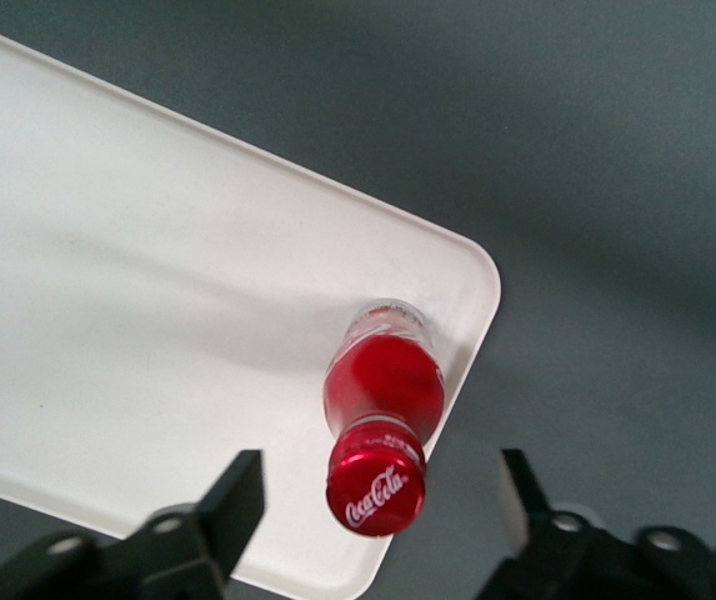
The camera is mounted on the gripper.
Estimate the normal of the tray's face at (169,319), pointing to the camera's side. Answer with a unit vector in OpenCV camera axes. x=-0.04, y=0.14, z=-0.99
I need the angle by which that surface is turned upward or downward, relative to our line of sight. Down by 11°.
